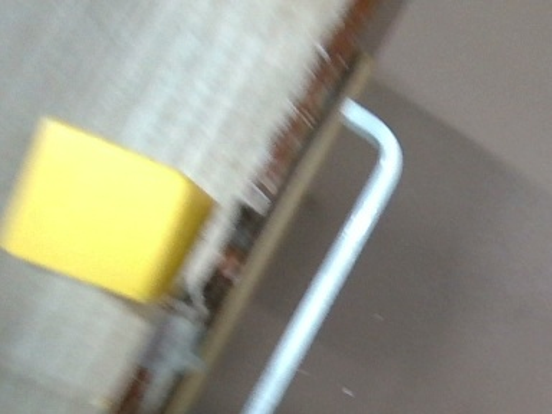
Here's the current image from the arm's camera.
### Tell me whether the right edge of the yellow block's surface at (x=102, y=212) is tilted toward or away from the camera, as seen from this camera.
Toward.

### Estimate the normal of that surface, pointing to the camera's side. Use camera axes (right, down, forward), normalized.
(-0.14, -0.15, -0.98)

